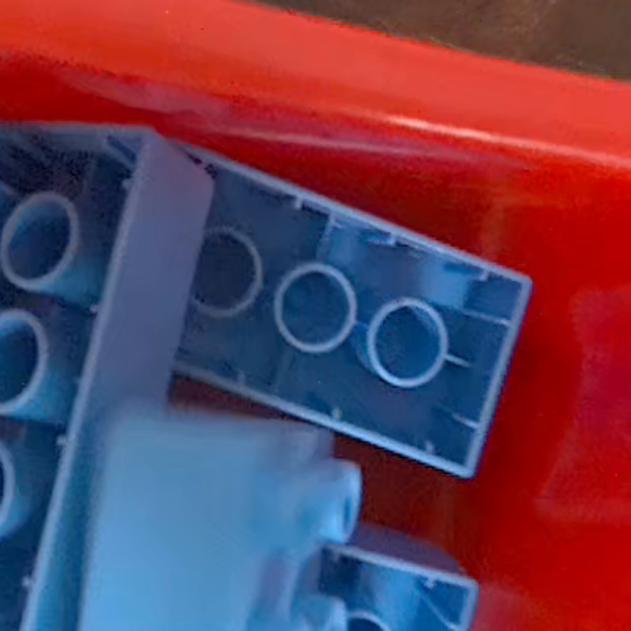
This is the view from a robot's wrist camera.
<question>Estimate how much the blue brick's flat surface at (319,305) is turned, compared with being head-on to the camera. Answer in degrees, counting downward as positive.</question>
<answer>9</answer>
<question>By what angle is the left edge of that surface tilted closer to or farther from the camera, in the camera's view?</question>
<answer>14 degrees closer</answer>
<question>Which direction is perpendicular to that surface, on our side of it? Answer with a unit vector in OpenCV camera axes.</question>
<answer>x=0.23, y=0.16, z=-0.96</answer>
